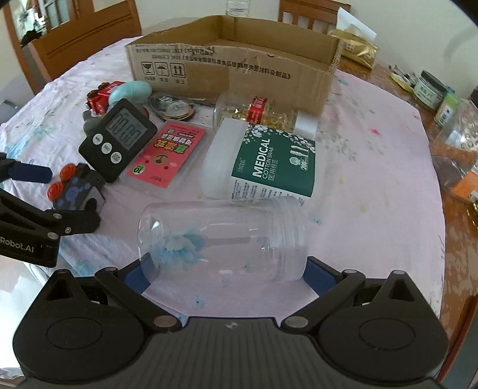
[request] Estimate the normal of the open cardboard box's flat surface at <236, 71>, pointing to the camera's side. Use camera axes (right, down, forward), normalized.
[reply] (-0.41, 0.73, -0.54)
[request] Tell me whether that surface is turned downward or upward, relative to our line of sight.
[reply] down
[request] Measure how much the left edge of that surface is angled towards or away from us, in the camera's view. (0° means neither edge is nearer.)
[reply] 26 degrees away
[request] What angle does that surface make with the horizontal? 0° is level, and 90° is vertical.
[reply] 89 degrees
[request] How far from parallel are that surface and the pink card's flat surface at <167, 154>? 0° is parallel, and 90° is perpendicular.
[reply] 89 degrees
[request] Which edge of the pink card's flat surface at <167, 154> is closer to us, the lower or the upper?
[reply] lower
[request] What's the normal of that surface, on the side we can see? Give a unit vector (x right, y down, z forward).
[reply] (0.04, -0.56, -0.83)
